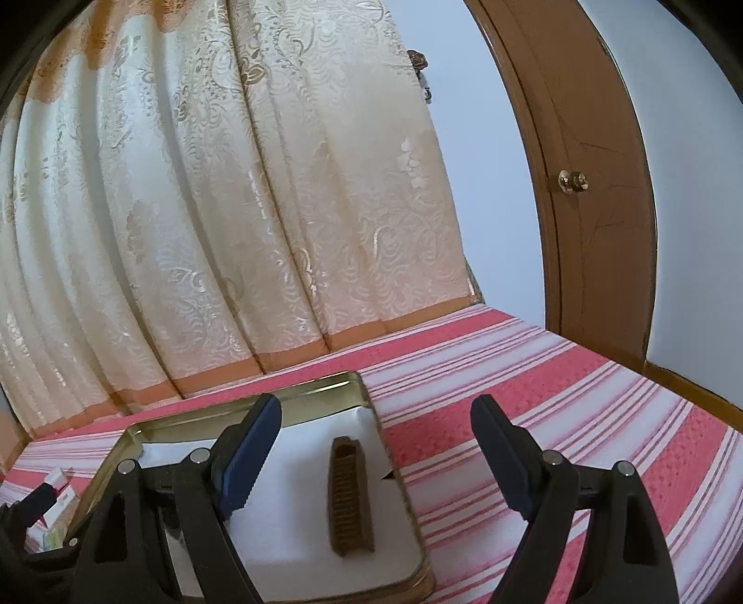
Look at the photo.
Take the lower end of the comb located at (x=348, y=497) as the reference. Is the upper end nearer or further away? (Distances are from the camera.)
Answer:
Further away.
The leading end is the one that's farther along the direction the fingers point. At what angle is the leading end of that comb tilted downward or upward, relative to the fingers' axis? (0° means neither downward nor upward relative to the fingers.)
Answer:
Upward by 5 degrees.
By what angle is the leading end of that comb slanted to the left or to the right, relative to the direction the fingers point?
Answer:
To the left by 5 degrees.
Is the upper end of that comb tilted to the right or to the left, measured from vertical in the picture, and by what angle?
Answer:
To the left by 3 degrees.
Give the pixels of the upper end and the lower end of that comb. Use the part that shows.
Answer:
(x=346, y=436) and (x=351, y=557)
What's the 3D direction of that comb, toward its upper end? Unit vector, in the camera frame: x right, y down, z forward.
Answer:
(-0.09, -0.29, 0.95)
